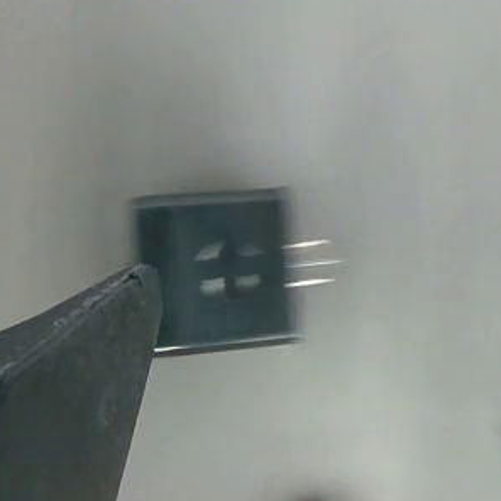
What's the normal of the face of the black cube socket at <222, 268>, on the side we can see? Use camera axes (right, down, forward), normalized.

(0.08, -0.07, -0.99)

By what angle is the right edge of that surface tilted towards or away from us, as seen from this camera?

away by 3°

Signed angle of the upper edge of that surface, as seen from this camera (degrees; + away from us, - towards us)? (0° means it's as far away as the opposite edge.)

2

